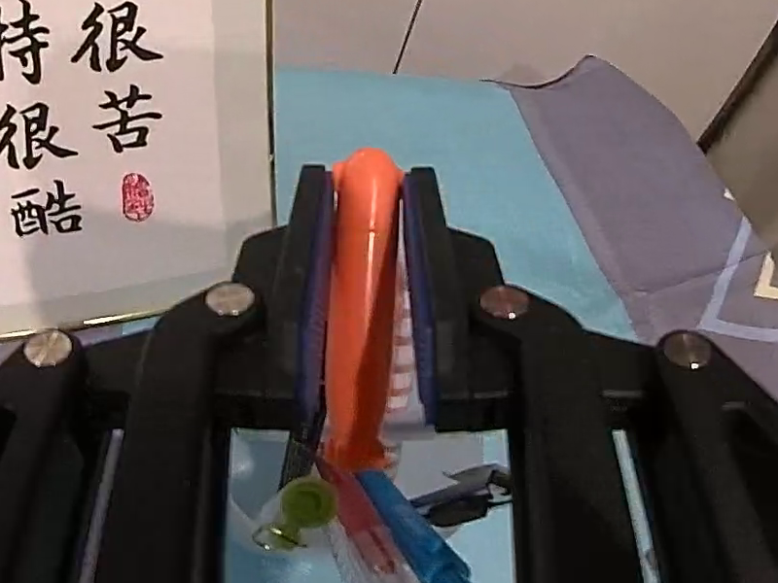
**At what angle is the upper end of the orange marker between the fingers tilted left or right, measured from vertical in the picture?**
right by 3°

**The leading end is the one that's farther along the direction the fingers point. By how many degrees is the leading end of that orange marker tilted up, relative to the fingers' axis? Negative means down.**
39

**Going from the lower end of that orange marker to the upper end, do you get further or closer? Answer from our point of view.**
further

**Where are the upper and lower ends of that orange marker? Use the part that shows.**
(371, 148) and (353, 472)

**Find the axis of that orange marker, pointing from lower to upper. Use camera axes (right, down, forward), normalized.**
[0.04, -0.98, 0.19]

